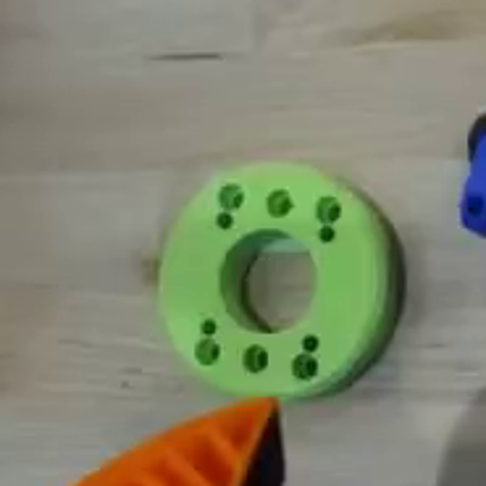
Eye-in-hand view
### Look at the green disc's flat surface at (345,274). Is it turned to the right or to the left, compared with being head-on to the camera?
to the left

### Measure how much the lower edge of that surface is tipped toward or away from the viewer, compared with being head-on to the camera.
7 degrees toward the viewer

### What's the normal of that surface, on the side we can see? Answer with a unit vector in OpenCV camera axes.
x=-0.43, y=-0.14, z=-0.89

